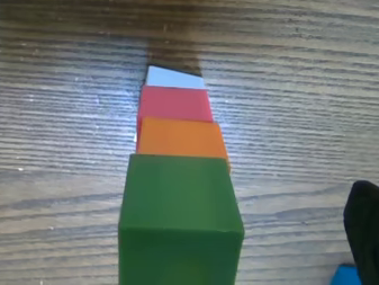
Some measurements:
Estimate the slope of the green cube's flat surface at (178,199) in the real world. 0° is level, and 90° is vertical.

86°.

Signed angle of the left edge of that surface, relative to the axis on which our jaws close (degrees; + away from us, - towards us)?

-1

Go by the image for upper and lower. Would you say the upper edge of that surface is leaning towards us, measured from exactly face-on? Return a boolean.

False

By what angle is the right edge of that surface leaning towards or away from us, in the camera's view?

5° away.

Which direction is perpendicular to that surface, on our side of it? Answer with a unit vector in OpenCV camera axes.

x=0.07, y=-0.82, z=-0.56

